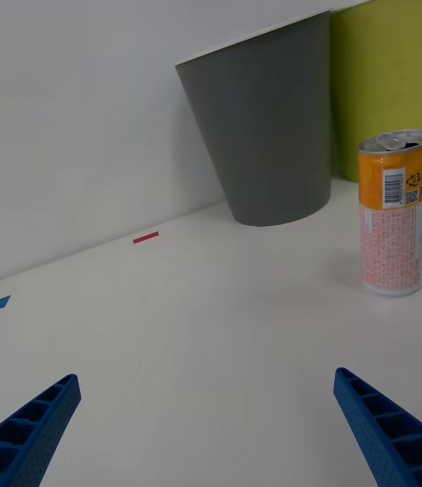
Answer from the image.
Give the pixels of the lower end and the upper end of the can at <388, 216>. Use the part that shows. <388, 295> and <387, 132>
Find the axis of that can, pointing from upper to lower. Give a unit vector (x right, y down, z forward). x=0.27, y=0.87, z=0.42
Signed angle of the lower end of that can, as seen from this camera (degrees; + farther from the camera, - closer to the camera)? 27
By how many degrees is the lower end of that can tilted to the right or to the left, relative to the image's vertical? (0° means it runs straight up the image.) 0 degrees
